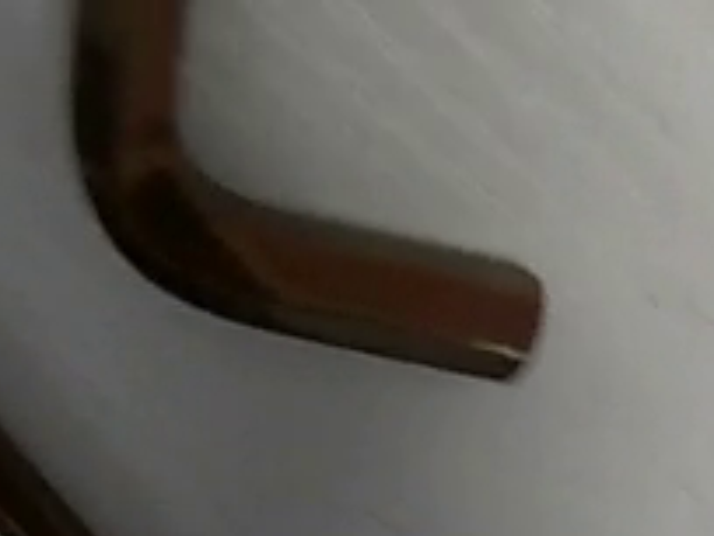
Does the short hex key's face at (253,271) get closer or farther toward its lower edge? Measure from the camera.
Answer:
farther
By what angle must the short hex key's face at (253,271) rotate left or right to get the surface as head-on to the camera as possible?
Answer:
turn it left by 4°
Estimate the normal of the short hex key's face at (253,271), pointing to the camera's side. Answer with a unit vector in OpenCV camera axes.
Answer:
(0.12, 0.38, -0.92)
